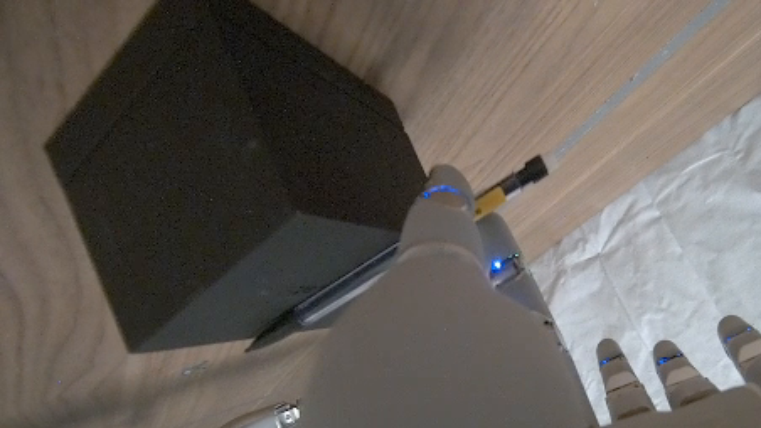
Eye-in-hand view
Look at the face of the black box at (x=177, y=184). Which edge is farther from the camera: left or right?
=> Left.
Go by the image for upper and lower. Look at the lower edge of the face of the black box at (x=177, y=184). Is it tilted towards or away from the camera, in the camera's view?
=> Towards.
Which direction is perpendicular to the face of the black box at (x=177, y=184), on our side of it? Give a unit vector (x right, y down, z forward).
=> [-0.62, -0.15, -0.77]
